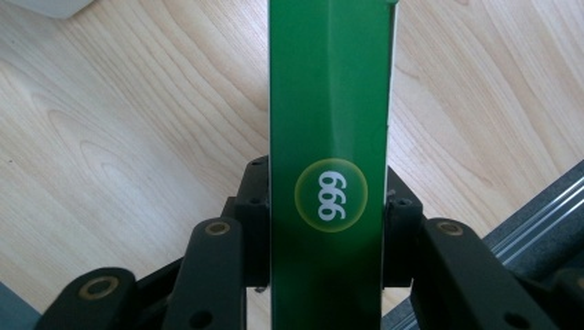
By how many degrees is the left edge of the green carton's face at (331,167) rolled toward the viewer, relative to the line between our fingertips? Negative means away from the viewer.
-3
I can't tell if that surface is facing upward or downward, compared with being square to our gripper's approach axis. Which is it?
Up.
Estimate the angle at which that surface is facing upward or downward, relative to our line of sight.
Down by 8°.
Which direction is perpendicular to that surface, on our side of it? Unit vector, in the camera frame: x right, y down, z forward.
x=-0.04, y=0.13, z=-0.99
